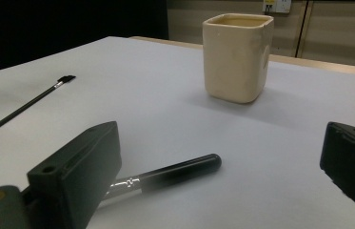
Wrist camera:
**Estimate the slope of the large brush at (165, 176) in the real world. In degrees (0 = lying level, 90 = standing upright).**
3 degrees

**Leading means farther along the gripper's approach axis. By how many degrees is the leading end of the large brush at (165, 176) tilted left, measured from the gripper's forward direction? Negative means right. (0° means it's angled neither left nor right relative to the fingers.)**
-71

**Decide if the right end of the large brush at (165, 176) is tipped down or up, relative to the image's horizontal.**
Up

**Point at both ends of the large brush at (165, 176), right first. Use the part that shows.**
(221, 161) and (101, 193)

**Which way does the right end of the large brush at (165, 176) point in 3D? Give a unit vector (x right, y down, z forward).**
x=0.97, y=-0.18, z=0.17

